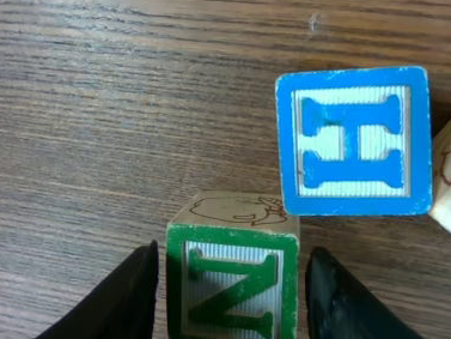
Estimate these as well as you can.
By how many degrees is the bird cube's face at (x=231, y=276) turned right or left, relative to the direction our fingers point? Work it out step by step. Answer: Normal (right, down, forward): [-0.15, 0.20, -0.97]
Fingers: [0.02, -0.52, 0.85]
Result: 8° left
